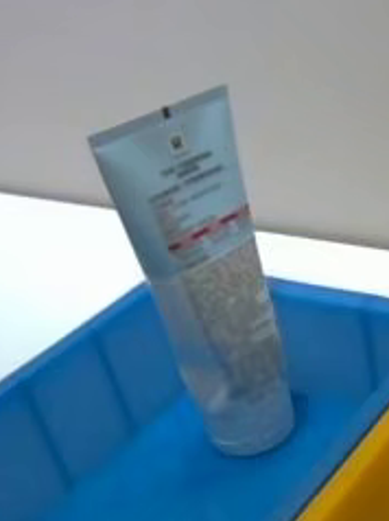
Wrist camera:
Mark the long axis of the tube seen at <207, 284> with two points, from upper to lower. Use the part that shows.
<147, 98> and <262, 450>

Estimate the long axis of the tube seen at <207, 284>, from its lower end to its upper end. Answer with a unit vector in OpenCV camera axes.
(-0.26, -0.91, -0.31)

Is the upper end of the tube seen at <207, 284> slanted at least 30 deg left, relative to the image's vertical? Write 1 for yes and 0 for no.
0

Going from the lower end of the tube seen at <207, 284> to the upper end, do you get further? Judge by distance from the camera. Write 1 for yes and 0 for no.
0

